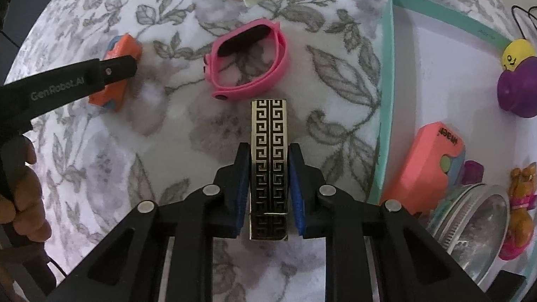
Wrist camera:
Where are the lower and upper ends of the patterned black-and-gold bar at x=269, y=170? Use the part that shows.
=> x=268, y=239 and x=270, y=99
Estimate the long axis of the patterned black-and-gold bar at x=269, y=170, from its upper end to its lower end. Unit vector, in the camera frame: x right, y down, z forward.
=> [-0.01, 0.99, -0.17]
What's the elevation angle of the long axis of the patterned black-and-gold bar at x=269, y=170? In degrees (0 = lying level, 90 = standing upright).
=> 1°.
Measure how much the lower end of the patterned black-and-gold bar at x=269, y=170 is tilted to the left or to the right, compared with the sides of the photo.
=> 1° left.
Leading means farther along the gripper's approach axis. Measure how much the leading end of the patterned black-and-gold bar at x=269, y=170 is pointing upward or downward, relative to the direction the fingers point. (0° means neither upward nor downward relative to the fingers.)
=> 50° up.
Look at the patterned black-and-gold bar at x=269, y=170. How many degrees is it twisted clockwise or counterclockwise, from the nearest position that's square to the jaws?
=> 1° CW.
